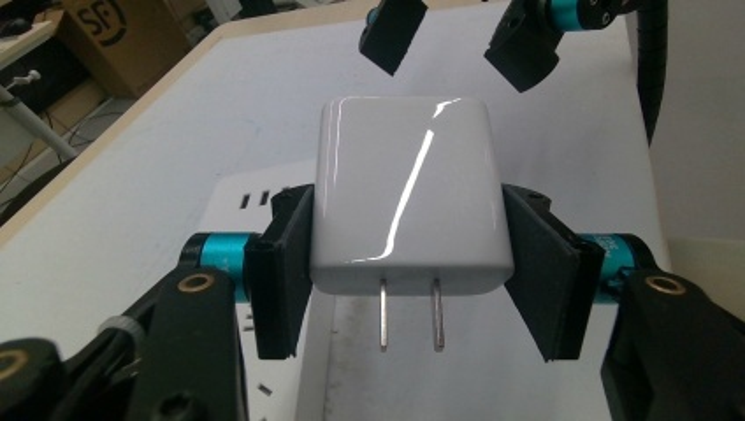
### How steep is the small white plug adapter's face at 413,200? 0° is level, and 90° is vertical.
19°

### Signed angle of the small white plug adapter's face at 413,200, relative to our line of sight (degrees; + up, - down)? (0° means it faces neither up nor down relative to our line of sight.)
29

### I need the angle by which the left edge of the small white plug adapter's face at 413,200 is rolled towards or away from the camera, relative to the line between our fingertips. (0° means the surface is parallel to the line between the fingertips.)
away by 1°

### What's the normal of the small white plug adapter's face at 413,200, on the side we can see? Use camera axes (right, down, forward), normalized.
(-0.03, -0.46, -0.89)

